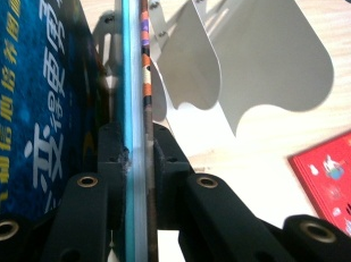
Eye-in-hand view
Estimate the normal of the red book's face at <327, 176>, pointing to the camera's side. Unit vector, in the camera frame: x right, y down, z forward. (0.30, -0.21, -0.93)
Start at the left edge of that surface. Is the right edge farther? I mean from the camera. yes
